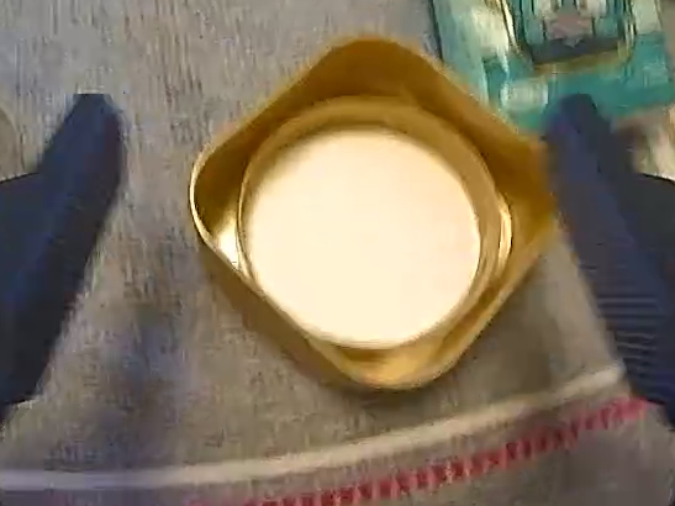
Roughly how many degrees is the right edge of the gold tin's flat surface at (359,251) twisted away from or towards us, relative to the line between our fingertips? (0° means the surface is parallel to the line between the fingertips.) 2 degrees away from us
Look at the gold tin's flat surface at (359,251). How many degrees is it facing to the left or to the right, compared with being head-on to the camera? 4 degrees to the right
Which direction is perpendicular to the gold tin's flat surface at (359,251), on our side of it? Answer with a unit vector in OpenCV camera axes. (0.05, -0.13, -0.99)
